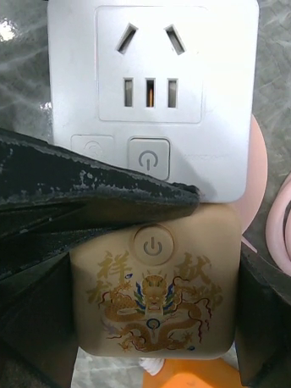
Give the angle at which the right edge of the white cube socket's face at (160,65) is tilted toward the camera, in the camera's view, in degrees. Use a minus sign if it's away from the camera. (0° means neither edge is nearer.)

3

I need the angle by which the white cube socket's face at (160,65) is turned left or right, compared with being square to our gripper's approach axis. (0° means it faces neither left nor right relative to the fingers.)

left by 1 degree

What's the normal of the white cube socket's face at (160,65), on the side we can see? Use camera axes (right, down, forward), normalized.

(-0.10, 0.21, -0.97)

